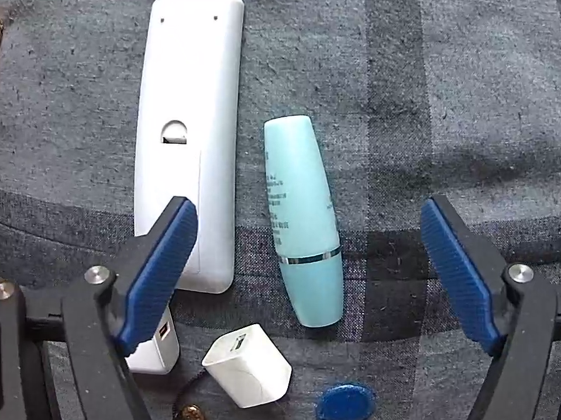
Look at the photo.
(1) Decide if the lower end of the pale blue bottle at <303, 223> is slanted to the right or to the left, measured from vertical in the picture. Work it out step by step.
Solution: Ends: lower <324, 327>; upper <283, 116>
Result: Right.
